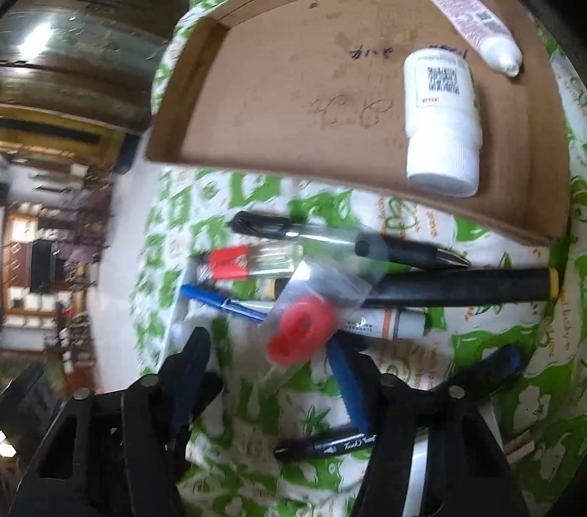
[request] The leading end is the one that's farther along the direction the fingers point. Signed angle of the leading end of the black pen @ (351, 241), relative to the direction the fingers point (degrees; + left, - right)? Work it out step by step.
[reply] Ends: left (229, 221); right (468, 268)
Axis, right to left (right, down, forward): x=-0.85, y=-0.20, z=0.49
Fingers: x=-0.10, y=-0.22, z=0.97
Result: 53
